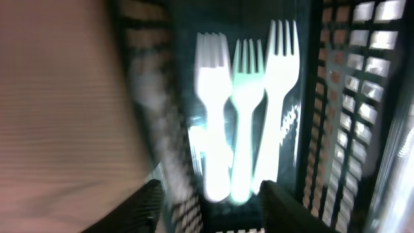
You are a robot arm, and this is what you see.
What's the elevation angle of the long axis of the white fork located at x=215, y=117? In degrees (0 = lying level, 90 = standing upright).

2°.

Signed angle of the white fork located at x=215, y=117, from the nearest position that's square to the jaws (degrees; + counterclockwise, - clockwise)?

3

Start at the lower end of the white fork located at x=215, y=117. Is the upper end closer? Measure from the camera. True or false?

True.

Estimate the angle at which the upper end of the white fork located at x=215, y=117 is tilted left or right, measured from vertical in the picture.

Left by 2°.

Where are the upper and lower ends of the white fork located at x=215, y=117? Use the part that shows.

x=212, y=33 and x=217, y=201

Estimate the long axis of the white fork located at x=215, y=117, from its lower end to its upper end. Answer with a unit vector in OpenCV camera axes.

[-0.04, -0.90, -0.43]

